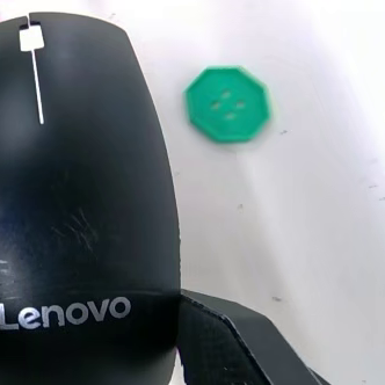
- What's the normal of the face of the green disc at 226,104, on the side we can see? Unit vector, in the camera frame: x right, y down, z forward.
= x=0.33, y=-0.36, z=-0.87
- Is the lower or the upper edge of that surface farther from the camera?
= the upper edge
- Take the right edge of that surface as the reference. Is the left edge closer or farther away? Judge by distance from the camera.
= closer
